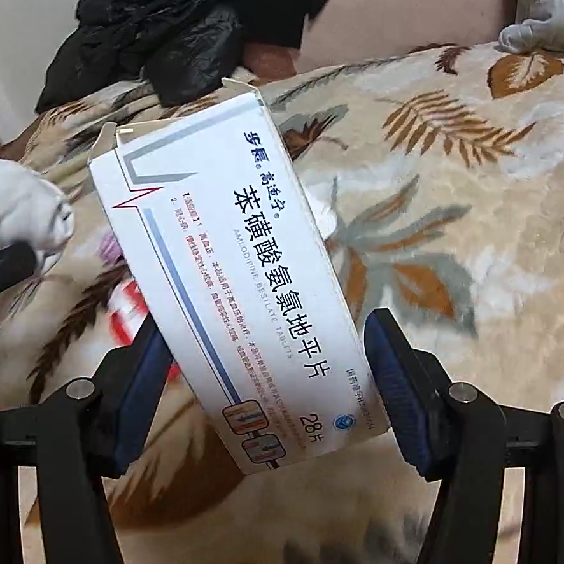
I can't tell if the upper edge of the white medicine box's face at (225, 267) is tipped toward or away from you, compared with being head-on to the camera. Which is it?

toward

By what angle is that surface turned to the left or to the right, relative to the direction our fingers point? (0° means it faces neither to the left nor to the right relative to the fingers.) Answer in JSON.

{"direction": "right", "degrees": 9}

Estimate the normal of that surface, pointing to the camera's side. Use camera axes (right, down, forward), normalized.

x=0.19, y=0.20, z=-0.96

